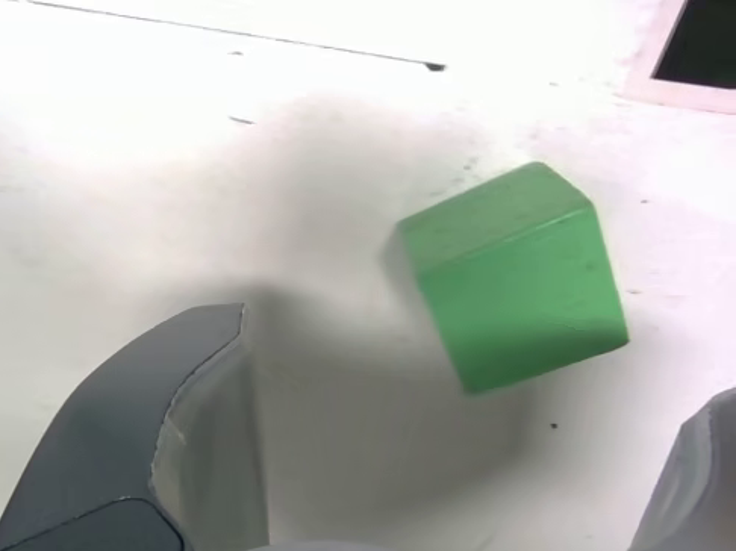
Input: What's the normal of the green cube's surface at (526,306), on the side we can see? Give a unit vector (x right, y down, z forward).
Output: x=0.04, y=0.37, z=-0.93
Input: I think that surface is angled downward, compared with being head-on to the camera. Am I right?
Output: Yep.
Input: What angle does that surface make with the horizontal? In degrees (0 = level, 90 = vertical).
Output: 2°.
